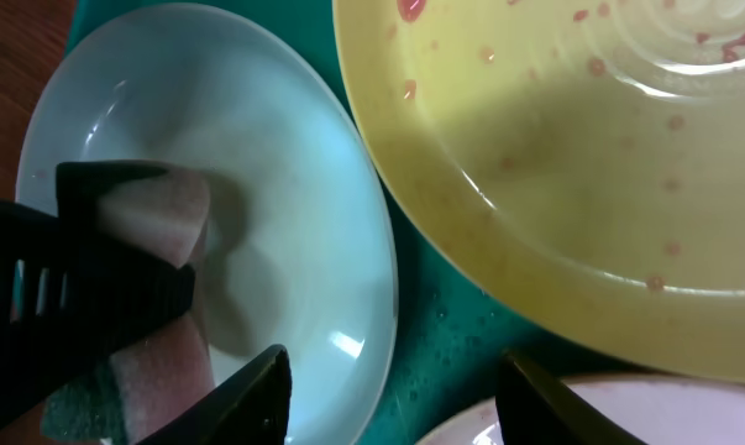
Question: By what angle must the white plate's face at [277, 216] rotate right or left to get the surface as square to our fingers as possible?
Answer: turn it right by 22 degrees

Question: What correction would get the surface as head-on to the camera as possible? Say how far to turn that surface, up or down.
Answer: turn it up by 7 degrees

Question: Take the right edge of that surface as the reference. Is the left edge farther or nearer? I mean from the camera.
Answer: farther

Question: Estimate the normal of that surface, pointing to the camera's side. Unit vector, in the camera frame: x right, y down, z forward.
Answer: [-0.41, 0.11, -0.90]

